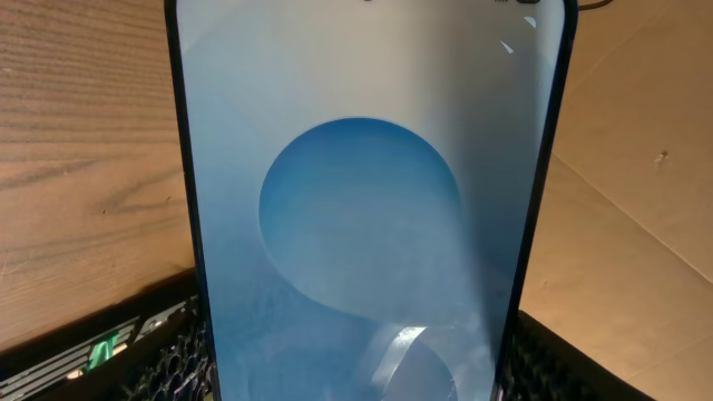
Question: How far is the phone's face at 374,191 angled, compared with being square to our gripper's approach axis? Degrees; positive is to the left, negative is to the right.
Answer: 0

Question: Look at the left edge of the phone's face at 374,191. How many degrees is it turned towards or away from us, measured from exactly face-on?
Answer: 3 deg towards us

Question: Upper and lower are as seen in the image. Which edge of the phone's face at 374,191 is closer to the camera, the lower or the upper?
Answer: The upper edge

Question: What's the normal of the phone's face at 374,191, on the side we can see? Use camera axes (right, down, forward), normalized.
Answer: x=-0.01, y=0.32, z=-0.95

